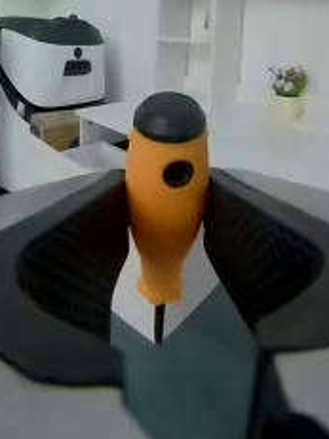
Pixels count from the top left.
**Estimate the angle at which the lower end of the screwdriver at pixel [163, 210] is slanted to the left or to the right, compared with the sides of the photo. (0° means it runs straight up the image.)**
4 degrees left

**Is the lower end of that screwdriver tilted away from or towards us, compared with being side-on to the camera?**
Away

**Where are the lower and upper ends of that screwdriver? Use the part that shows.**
[154, 342] and [171, 92]

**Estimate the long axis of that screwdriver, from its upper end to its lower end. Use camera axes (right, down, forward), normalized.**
x=-0.04, y=0.65, z=0.76

